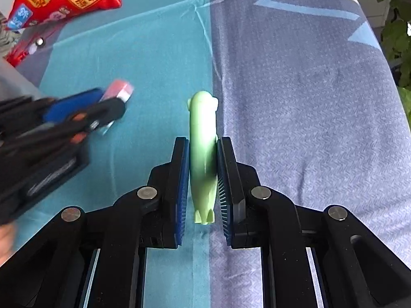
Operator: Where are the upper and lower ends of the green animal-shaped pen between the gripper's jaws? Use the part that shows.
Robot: [202, 91] and [204, 224]
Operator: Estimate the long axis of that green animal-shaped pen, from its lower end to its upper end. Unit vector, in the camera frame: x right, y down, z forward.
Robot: [-0.02, -0.99, 0.11]
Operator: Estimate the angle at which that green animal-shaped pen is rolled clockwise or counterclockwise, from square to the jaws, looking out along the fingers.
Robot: 1 degree CCW.
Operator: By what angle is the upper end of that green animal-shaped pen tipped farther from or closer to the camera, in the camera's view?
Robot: 6 degrees farther.
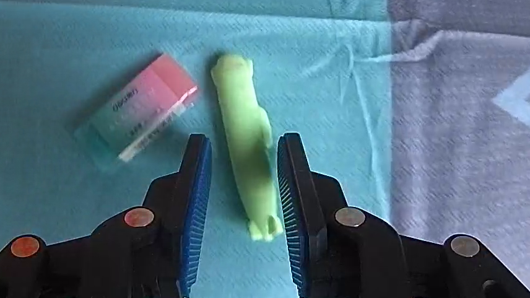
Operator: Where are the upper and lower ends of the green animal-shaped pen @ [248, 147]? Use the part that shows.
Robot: [229, 53] and [268, 240]
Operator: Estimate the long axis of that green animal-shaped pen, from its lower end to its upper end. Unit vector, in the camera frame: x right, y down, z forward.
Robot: [-0.21, -0.97, 0.13]
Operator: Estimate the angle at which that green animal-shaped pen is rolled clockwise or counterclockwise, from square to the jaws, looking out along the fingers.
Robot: 15 degrees CCW.
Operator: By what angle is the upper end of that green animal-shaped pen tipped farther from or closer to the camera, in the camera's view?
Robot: 9 degrees farther.
